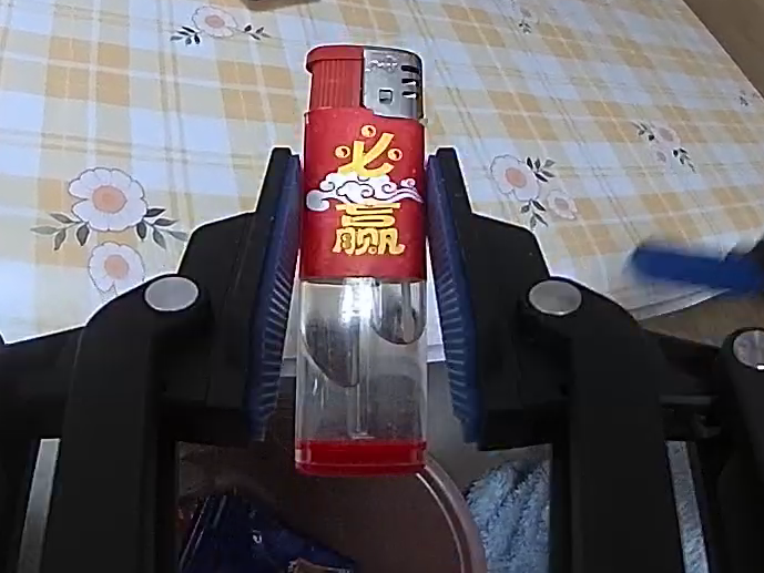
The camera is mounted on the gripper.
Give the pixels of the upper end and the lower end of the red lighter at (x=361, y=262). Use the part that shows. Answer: (x=360, y=46) and (x=362, y=476)
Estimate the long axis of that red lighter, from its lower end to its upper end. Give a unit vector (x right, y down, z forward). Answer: (-0.01, -0.99, 0.16)
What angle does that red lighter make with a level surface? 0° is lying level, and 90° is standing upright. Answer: 20°
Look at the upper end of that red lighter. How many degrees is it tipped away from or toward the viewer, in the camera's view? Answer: Away by 13°
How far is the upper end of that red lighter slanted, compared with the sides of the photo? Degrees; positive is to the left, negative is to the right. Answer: 0
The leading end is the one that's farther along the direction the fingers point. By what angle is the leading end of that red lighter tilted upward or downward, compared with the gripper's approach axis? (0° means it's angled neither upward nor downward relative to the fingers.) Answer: Up by 41°
